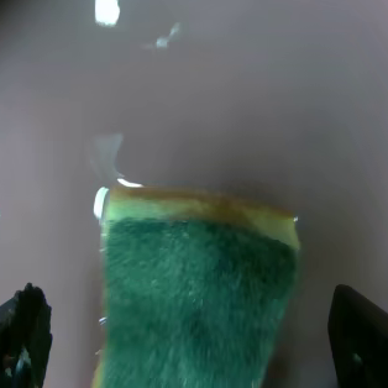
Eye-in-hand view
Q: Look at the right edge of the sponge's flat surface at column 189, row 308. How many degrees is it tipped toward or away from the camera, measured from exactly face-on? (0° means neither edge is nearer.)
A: 3° toward
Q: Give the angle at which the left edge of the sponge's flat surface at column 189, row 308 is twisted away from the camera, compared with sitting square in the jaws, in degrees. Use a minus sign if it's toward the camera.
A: 3
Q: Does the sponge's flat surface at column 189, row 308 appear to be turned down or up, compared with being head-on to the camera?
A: down
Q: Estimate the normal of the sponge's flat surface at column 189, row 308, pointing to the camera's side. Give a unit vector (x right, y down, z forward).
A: (-0.04, 0.23, -0.97)
